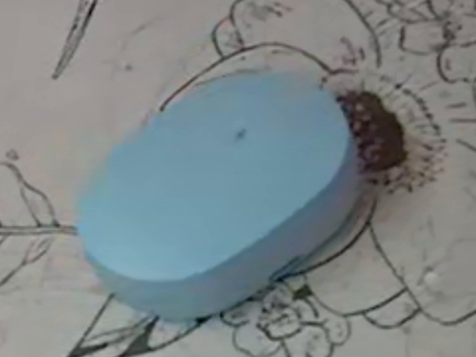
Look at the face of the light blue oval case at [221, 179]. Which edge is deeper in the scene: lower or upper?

The upper edge.

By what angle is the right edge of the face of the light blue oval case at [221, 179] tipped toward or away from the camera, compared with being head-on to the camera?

11° toward the camera.

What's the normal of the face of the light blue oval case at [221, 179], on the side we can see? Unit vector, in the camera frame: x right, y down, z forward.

x=-0.16, y=-0.52, z=-0.84

